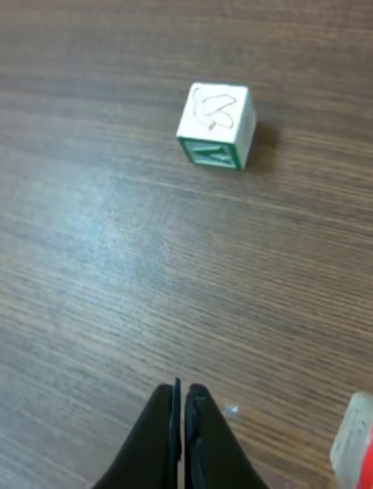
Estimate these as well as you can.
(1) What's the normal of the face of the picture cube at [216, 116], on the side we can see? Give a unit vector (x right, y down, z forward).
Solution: [-0.26, -0.28, -0.92]
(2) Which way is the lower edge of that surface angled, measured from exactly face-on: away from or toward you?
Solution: toward me
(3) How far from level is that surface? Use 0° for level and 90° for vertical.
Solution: 1 deg
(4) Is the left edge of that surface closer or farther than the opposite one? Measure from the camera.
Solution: farther
